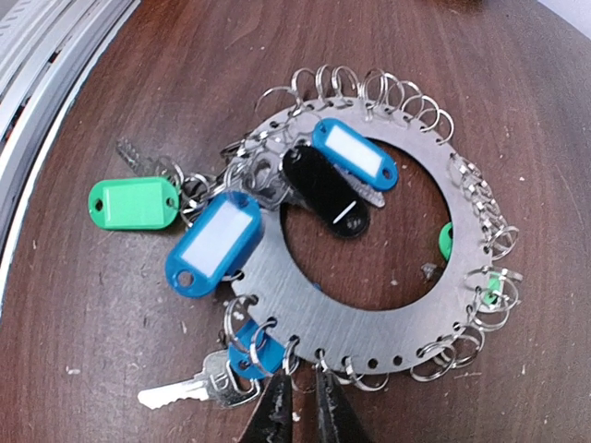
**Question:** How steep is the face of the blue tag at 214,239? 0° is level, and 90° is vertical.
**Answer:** 4°

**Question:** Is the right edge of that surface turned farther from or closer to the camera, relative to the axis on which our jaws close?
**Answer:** Farther from the camera

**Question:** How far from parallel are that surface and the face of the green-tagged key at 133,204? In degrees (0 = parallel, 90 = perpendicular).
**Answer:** 25°

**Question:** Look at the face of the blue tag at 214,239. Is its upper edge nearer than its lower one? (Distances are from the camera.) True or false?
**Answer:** False

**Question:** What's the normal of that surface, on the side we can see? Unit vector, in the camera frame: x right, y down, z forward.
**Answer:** [0.18, -0.33, -0.93]

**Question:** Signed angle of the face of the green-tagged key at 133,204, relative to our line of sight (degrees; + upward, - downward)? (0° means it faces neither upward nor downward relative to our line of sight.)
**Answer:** -2

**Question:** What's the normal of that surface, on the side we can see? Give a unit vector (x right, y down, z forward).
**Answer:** [0.07, 0.08, -0.99]

